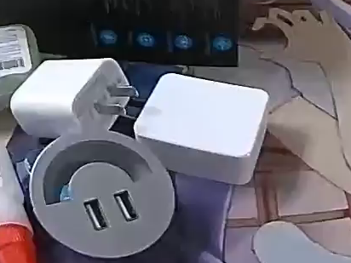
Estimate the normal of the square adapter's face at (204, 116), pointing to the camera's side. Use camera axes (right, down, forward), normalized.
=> [-0.03, -0.62, -0.79]
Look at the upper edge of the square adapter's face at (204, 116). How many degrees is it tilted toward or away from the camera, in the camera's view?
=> 40° away
